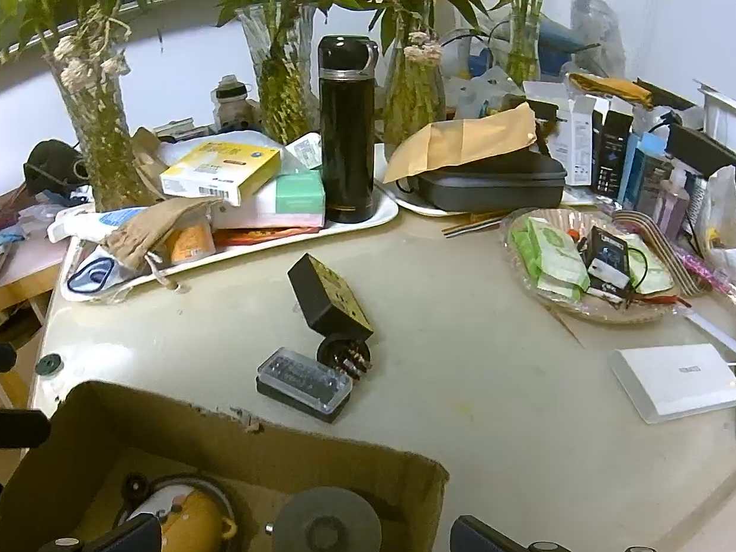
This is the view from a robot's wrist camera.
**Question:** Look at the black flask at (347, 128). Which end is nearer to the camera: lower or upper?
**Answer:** Upper

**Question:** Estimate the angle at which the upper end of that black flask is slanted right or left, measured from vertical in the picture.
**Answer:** Left by 1 degree

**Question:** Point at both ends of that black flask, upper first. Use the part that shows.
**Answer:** (346, 35) and (348, 223)

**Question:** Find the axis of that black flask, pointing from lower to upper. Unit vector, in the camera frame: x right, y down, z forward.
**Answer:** [0.04, -0.84, -0.55]

